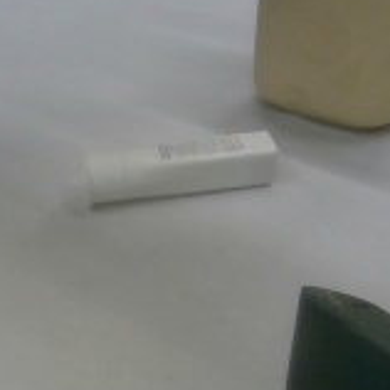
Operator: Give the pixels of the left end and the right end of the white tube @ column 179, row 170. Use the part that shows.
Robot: column 87, row 183 and column 278, row 156
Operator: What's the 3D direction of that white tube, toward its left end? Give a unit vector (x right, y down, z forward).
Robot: [-0.97, 0.12, -0.22]
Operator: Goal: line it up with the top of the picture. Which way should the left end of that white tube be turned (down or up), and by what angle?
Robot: turn it 8° up
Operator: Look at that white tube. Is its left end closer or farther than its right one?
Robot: closer
